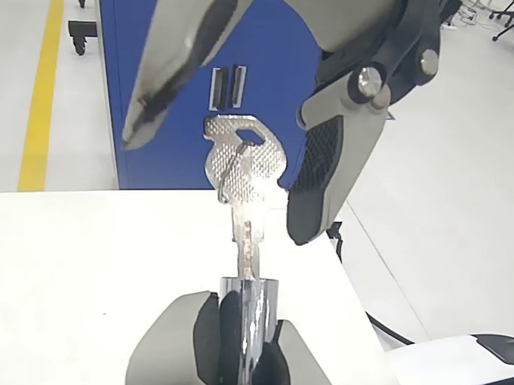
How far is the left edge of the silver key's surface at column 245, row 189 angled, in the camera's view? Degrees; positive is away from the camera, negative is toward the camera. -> -4
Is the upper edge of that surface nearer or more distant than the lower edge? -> More distant.
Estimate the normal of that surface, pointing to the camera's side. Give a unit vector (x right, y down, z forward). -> x=0.10, y=-0.34, z=-0.94
